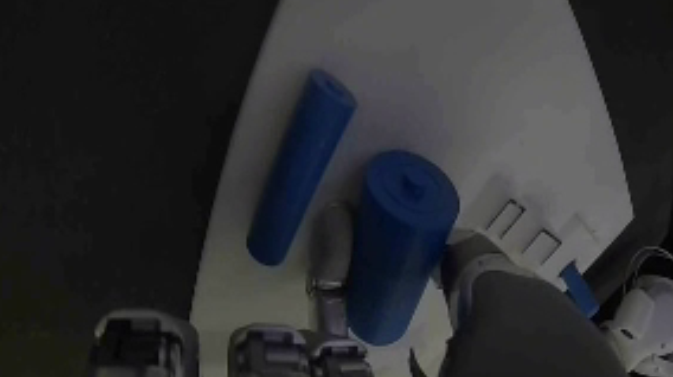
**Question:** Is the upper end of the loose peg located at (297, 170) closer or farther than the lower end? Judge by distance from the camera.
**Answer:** closer

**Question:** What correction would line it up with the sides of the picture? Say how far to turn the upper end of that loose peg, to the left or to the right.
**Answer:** turn it 23 deg to the left

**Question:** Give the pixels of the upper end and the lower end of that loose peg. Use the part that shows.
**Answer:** (337, 80) and (261, 263)

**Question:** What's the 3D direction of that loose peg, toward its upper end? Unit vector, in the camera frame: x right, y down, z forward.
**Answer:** [0.47, -0.77, -0.43]

